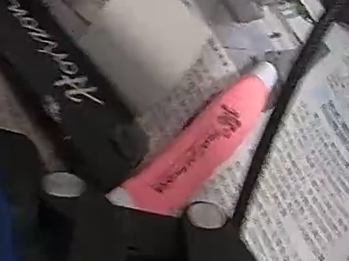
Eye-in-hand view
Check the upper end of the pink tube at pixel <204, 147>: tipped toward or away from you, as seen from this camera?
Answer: Away
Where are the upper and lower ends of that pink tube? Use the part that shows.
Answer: <275, 67> and <124, 220>
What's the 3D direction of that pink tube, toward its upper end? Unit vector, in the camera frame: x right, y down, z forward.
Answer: [0.60, -0.50, 0.63]
